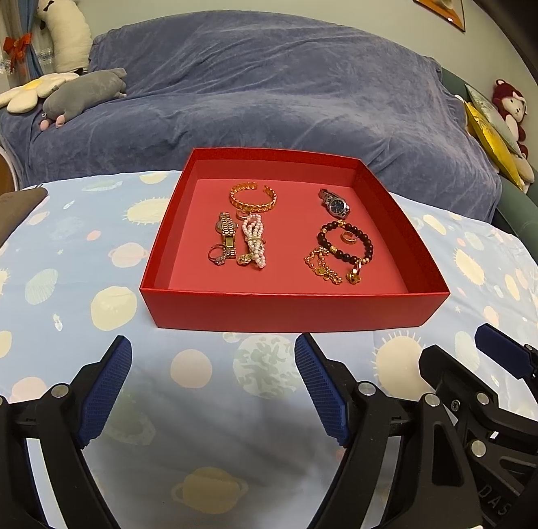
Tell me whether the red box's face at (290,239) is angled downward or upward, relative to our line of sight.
up
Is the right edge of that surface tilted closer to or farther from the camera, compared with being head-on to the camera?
farther
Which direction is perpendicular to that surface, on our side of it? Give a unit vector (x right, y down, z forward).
(0.11, -0.68, -0.73)
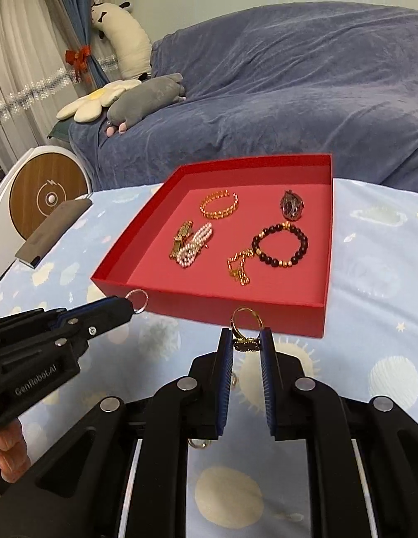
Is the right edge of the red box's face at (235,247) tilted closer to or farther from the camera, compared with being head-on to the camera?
closer
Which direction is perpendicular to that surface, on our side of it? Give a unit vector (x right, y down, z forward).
(-0.32, -0.64, -0.70)
